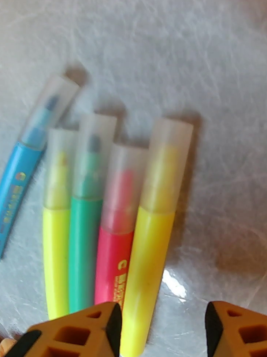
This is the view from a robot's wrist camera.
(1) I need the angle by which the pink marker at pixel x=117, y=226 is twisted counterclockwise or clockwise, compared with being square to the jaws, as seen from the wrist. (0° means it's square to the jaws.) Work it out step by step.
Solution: Ends: upper x=129, y=146; lower x=107, y=305
Axis, lower to upper (right, down, forward): x=0.16, y=-0.98, z=-0.13
Fingers: x=0.08, y=-0.44, z=0.89
Result: clockwise by 11°
